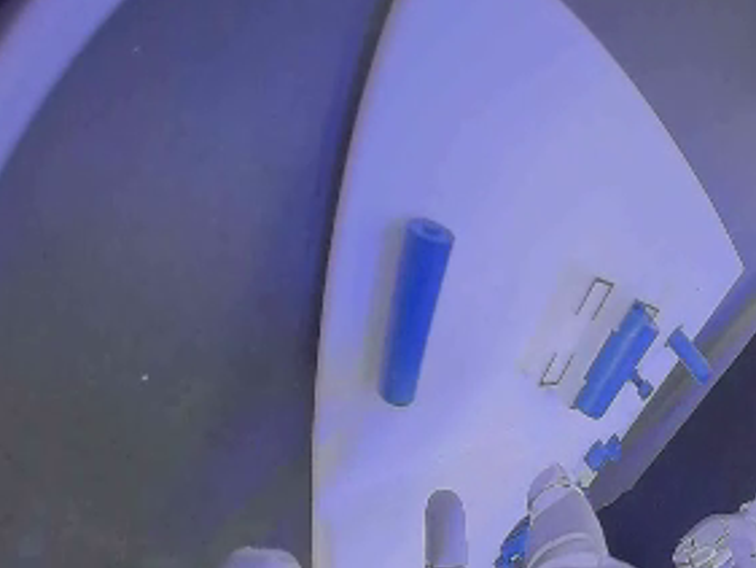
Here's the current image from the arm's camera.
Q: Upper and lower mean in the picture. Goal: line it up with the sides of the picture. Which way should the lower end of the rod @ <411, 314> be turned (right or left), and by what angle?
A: Turn it right by 12°.
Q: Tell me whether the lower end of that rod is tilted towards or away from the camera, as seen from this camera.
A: Away.
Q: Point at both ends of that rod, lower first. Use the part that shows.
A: <394, 405> and <433, 221>
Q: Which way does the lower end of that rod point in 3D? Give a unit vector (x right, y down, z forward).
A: [-0.16, 0.90, 0.40]
